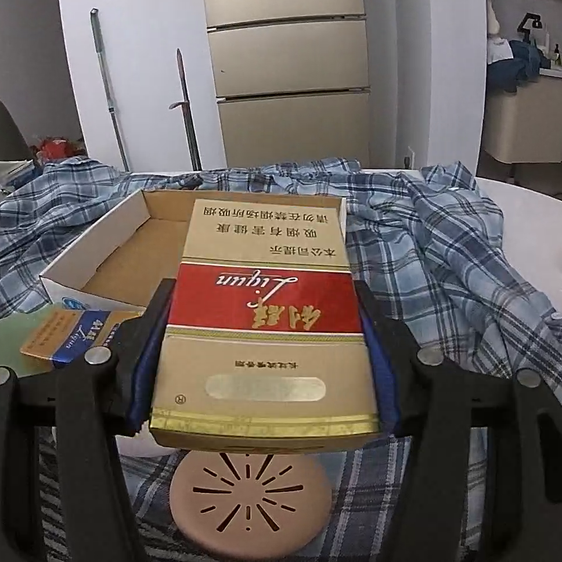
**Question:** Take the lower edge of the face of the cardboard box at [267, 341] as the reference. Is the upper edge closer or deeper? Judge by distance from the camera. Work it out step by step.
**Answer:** Normal (right, down, forward): [0.11, -0.64, -0.76]
Result: deeper

